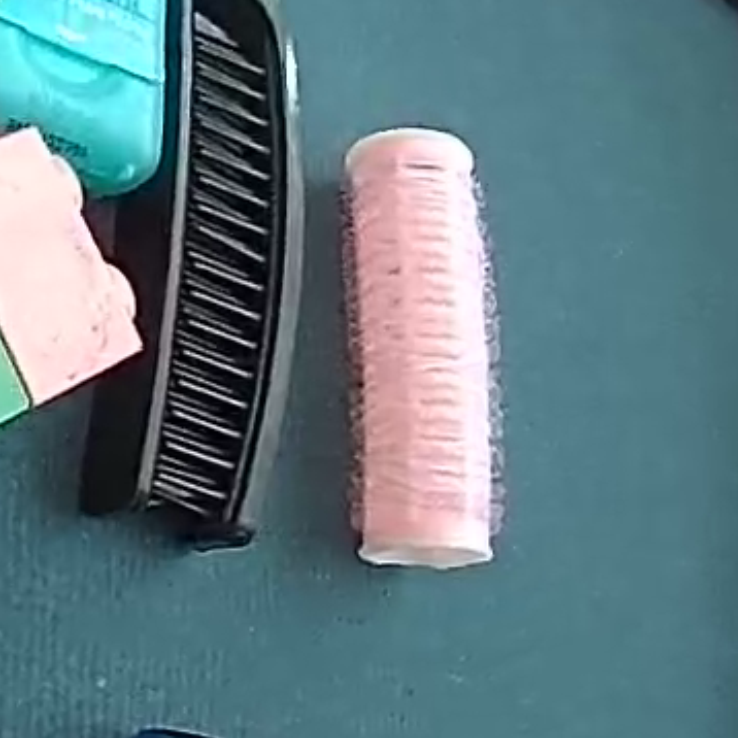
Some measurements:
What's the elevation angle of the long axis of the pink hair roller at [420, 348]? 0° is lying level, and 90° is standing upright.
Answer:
2°
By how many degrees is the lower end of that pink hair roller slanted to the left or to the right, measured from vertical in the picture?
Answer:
4° right
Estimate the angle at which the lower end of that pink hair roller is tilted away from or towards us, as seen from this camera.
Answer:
18° towards
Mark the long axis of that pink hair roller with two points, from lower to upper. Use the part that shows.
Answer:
[427, 568] and [397, 129]
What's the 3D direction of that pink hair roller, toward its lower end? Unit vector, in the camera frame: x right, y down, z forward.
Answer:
[0.05, 0.96, -0.29]
